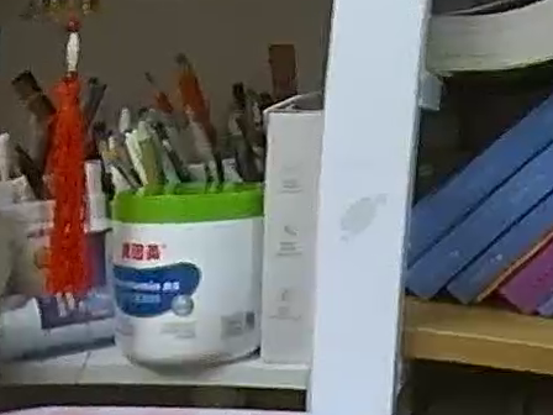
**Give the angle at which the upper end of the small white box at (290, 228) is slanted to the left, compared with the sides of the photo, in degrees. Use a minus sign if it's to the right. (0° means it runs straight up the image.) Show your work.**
Ends: upper (296, 93); lower (287, 365)
Result: -2

